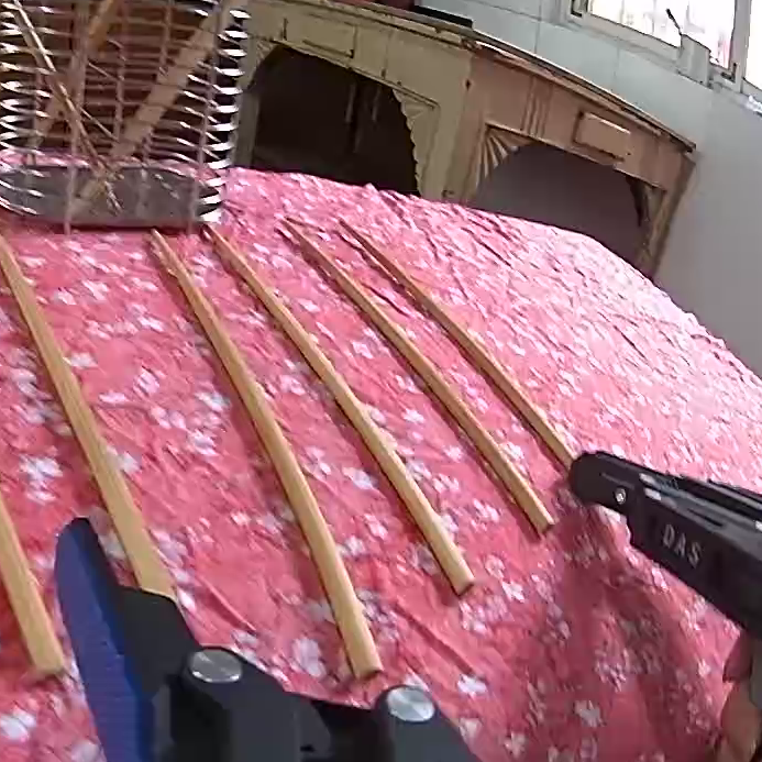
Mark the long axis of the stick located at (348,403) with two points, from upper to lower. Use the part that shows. (207,228) and (468,589)
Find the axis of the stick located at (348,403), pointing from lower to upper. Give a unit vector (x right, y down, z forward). x=-0.51, y=-0.58, z=0.64
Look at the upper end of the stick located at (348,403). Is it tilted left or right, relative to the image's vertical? Left.
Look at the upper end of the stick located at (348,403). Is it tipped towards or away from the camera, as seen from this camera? Away from the camera.
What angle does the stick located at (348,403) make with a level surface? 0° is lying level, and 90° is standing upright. 0°.
